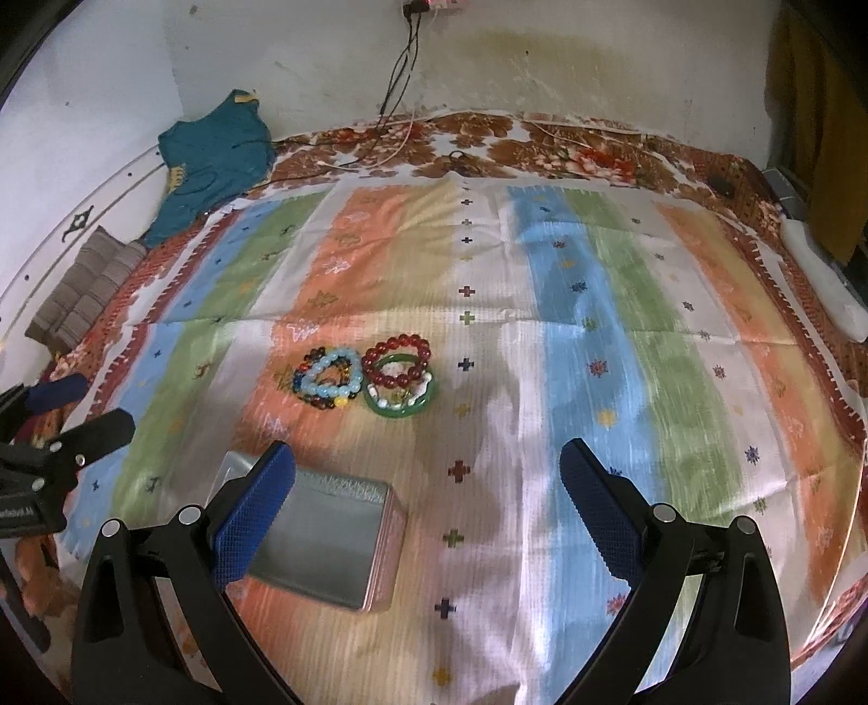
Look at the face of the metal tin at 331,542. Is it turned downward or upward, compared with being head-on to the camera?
Upward

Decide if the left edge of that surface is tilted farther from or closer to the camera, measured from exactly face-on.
Farther from the camera

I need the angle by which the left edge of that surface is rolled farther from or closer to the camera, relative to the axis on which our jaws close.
Farther from the camera by 6 degrees

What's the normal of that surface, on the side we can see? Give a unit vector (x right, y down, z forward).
(-0.10, -0.67, -0.74)

